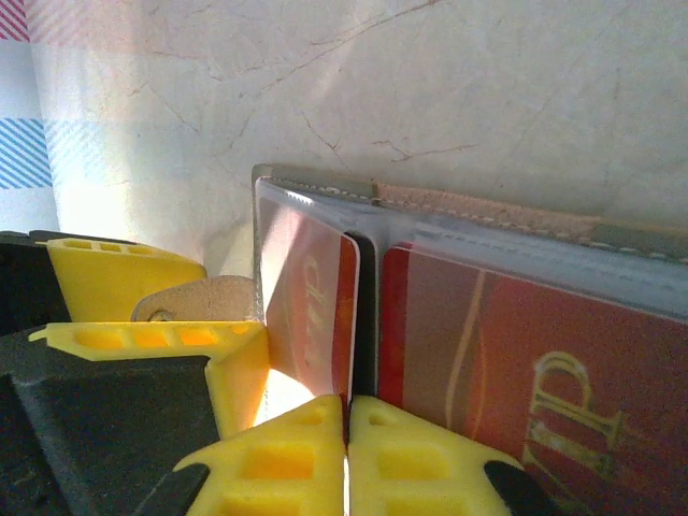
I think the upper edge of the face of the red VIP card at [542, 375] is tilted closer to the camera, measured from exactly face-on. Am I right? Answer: Yes.
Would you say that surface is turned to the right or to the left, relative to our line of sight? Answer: Left.
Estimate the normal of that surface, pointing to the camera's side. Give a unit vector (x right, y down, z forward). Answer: x=-0.74, y=0.18, z=-0.65
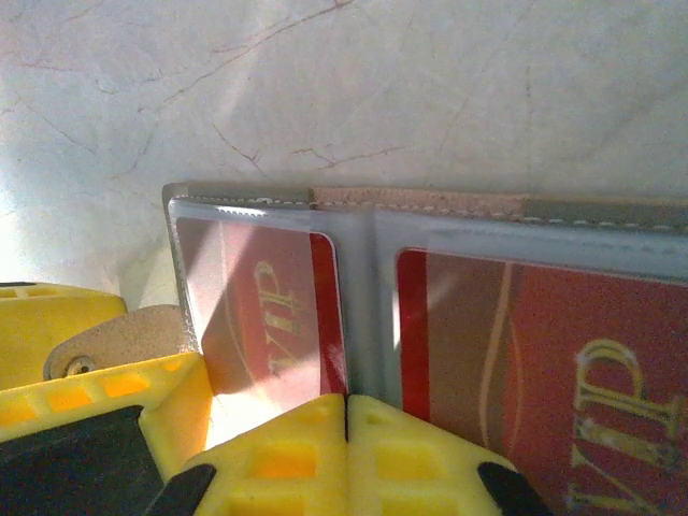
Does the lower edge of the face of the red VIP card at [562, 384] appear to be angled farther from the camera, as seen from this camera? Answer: Yes.
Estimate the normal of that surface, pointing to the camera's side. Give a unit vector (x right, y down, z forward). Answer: x=-0.61, y=0.22, z=-0.77
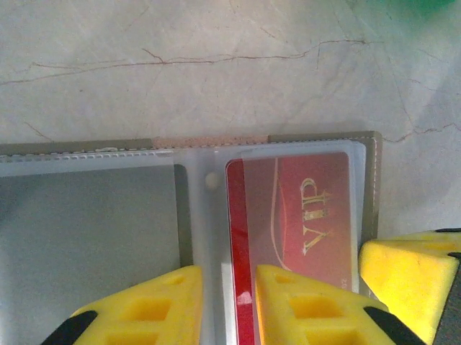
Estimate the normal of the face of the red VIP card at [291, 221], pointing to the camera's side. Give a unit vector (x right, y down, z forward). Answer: x=0.41, y=0.04, z=-0.91
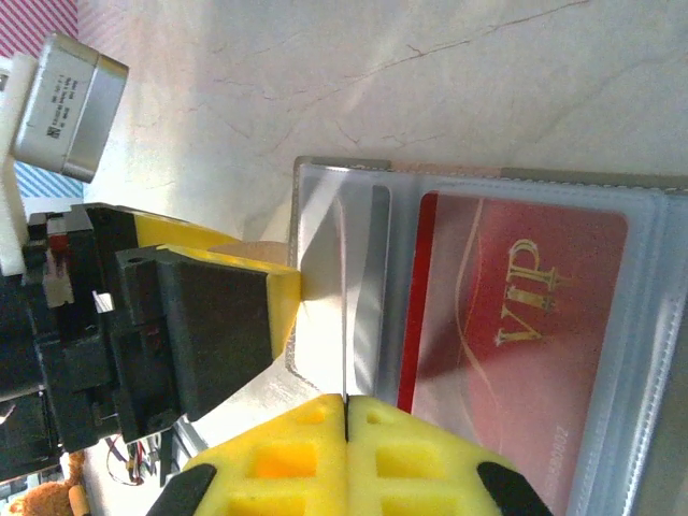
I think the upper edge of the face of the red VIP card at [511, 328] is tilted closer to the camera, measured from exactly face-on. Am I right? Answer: Yes.
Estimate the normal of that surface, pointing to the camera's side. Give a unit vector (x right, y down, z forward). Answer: x=-0.73, y=0.07, z=-0.68
